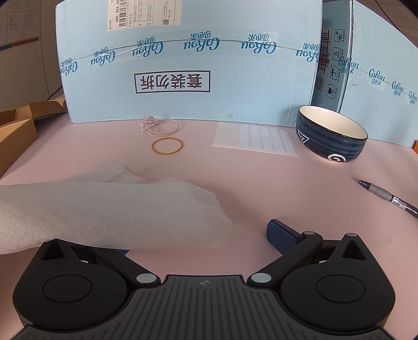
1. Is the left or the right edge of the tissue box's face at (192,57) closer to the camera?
The right edge.
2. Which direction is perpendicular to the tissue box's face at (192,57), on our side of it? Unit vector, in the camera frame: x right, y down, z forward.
(-0.07, 0.59, -0.80)
